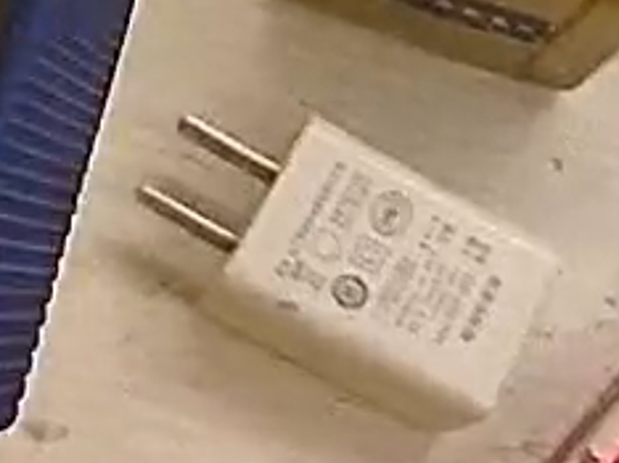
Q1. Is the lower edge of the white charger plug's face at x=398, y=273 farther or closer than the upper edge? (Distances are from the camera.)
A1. closer

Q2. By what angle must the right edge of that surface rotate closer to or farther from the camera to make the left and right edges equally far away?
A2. turn it 16 deg closer to the camera

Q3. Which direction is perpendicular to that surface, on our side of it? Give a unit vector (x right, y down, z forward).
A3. (0.22, -0.20, -0.95)

